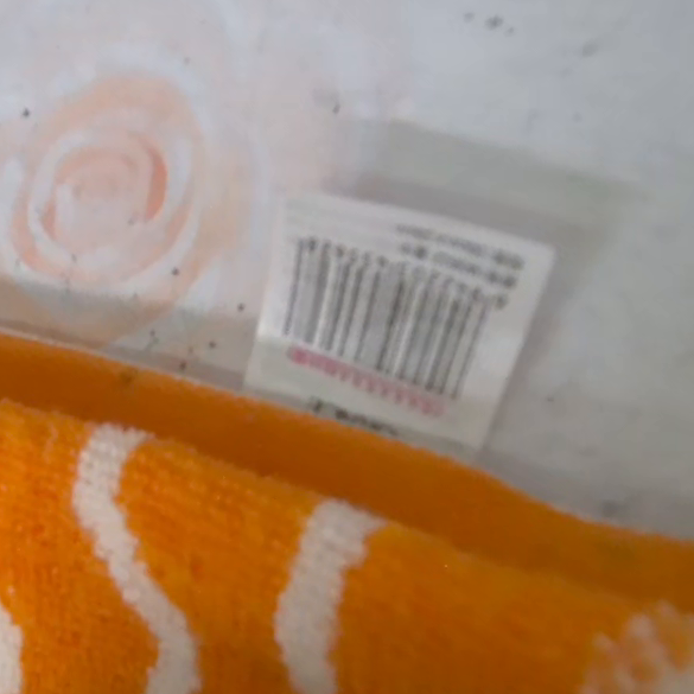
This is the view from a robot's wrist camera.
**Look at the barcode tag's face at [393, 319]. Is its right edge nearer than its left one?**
Yep

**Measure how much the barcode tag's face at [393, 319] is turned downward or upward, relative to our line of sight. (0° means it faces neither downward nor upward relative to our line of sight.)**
Upward by 7 deg

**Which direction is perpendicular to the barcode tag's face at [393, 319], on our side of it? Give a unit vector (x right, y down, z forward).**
x=-0.24, y=-0.08, z=-0.97

